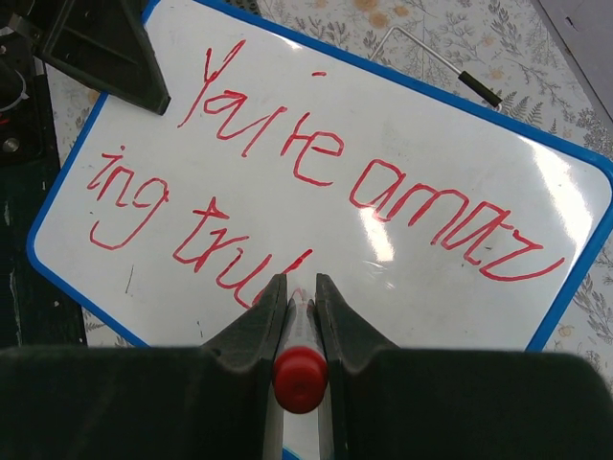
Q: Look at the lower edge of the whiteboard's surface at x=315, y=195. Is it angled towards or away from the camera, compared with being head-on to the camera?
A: towards
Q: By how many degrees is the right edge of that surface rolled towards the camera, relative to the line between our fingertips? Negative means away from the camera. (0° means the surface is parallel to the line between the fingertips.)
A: 13
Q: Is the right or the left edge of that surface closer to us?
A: right
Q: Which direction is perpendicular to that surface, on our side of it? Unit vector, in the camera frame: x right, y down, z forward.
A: [-0.24, -0.10, -0.97]
